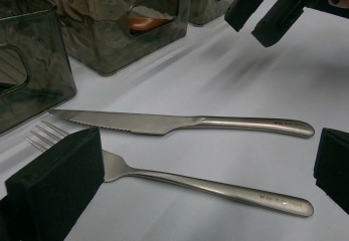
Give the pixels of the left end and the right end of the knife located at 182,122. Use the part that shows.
46,119 and 314,126

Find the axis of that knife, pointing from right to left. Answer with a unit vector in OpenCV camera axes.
(-1.00, -0.03, -0.08)

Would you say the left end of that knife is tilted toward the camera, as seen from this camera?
yes

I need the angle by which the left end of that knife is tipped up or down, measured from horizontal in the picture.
up by 1 degree

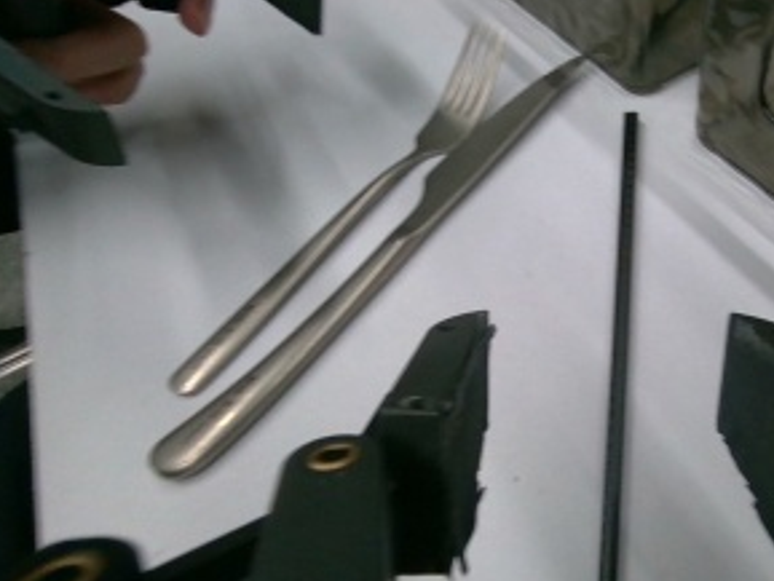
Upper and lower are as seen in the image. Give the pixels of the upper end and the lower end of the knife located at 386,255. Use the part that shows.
577,50 and 177,484

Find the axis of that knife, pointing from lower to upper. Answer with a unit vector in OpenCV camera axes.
(0.63, -0.73, 0.26)

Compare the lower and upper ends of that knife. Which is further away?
upper

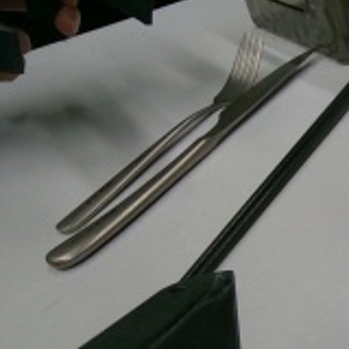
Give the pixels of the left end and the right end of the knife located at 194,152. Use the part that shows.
62,272 and 313,46

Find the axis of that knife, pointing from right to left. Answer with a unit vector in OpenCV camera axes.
(-0.63, 0.63, -0.45)

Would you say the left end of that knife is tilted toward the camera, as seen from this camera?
yes

